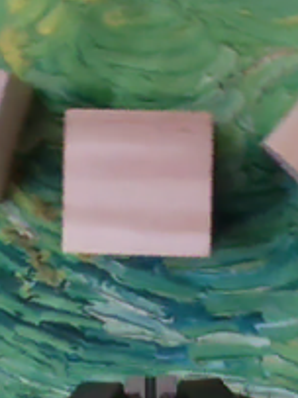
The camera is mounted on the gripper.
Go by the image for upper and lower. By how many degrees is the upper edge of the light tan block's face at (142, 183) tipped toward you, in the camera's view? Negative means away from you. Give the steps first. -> Normal (right, down, forward): (-0.08, 0.03, -1.00)
Result: 1
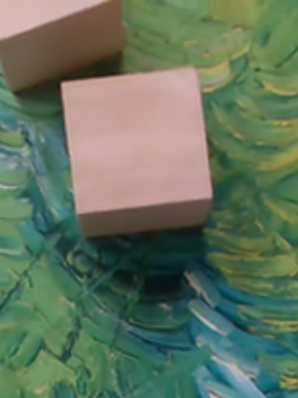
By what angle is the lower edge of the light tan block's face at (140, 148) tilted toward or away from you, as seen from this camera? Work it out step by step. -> Normal (right, down, forward): (0.03, -0.24, -0.97)
Result: 17° toward me
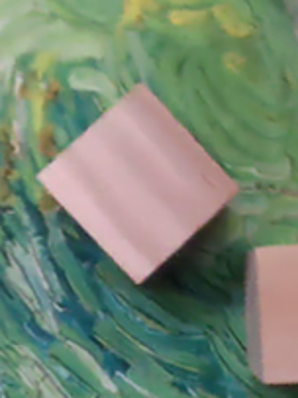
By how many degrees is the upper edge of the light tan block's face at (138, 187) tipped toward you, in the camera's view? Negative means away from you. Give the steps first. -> Normal (right, down, forward): (-0.02, -0.11, -0.99)
Result: -7
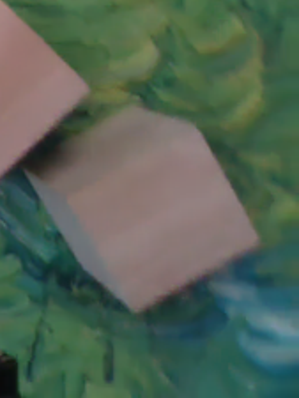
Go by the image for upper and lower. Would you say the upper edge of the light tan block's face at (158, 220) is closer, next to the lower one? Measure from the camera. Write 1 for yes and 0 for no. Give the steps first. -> Normal (right, down, forward): (0.42, 0.23, -0.88)
Result: 1
